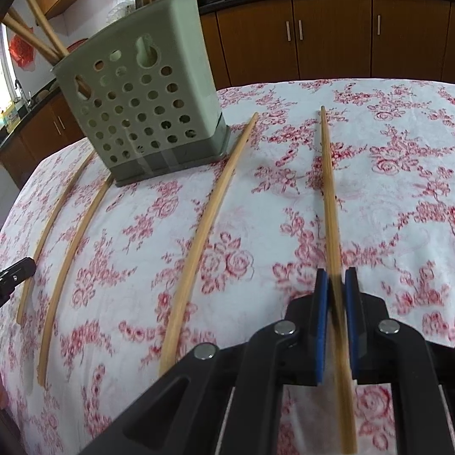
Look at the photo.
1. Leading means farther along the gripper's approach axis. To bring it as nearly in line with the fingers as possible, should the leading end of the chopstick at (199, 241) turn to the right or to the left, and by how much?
Turn it 3° left
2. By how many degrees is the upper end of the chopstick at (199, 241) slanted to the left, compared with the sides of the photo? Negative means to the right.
-20
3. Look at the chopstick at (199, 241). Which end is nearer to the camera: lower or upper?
Lower
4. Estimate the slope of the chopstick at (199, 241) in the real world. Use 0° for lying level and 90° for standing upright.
1°
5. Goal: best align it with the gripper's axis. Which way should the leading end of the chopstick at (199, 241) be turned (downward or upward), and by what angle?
Turn it 37° down
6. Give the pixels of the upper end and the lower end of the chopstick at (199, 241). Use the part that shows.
(258, 113) and (164, 376)
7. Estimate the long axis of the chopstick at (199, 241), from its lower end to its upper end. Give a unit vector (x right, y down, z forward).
x=0.28, y=-0.81, z=0.52
